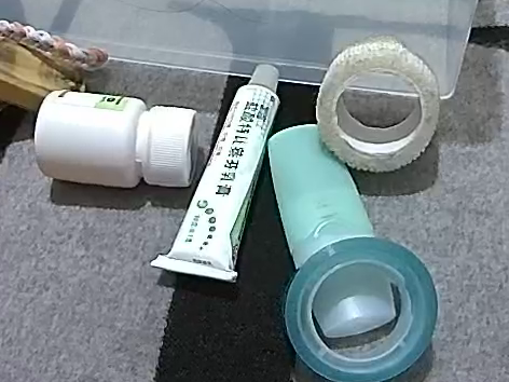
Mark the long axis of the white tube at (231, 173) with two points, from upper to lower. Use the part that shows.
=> (268, 65) and (193, 280)
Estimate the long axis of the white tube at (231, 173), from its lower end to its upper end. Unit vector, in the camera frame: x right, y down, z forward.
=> [0.27, -0.85, 0.46]
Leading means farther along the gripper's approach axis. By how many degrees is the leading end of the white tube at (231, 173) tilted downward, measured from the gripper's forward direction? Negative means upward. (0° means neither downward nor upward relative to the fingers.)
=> -30
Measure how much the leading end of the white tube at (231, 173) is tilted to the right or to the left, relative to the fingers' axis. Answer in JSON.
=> {"direction": "right", "degrees": 18}
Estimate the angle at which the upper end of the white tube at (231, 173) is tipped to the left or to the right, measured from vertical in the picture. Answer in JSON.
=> {"direction": "right", "degrees": 19}
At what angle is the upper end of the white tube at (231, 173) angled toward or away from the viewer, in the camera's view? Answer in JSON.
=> {"direction": "away", "degrees": 29}
